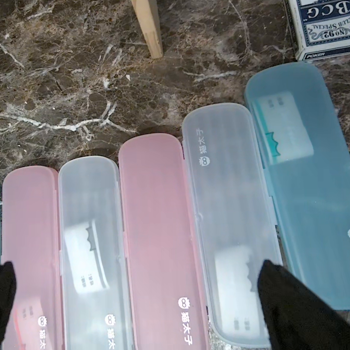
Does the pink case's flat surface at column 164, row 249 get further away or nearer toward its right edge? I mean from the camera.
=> nearer
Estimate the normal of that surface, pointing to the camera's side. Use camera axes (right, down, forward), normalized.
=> x=-0.10, y=-0.05, z=-0.99
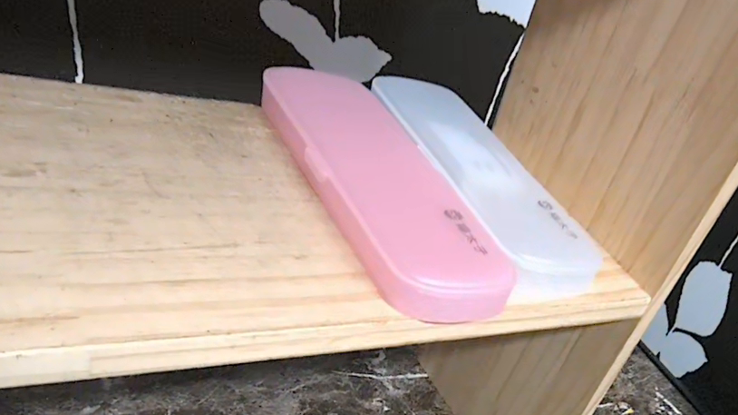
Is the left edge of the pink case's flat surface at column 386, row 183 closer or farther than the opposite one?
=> closer
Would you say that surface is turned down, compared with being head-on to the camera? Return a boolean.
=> false
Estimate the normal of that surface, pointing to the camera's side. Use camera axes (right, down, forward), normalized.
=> x=0.21, y=-0.87, z=-0.45
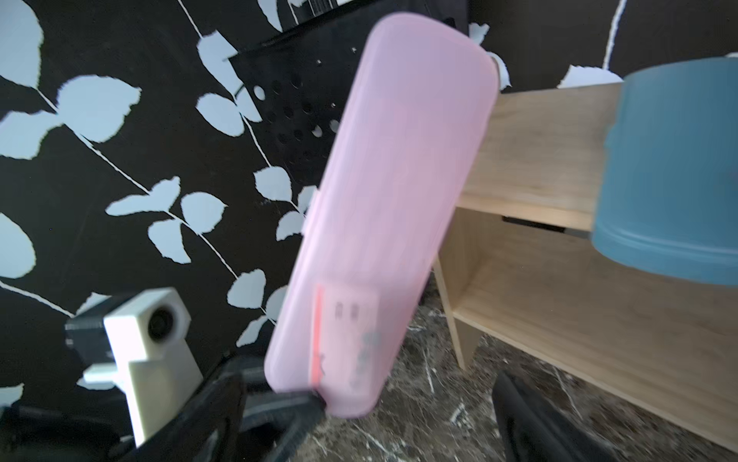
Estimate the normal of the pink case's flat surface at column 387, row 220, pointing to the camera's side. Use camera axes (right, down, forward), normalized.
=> x=0.11, y=0.27, z=-0.96
